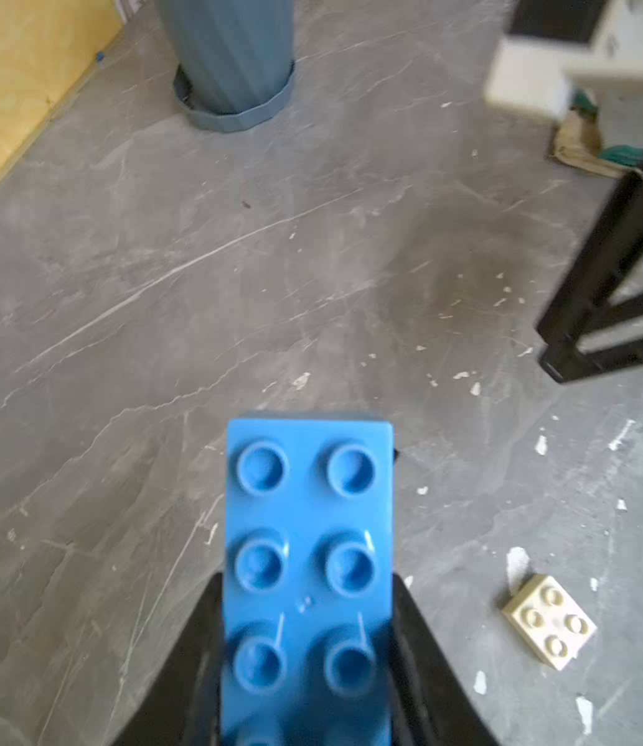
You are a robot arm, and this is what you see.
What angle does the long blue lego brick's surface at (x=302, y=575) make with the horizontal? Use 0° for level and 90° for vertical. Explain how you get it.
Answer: Normal (right, down, forward): x=0.04, y=-0.06, z=-1.00
Up: x=-0.06, y=-0.39, z=-0.92
Result: 21°.
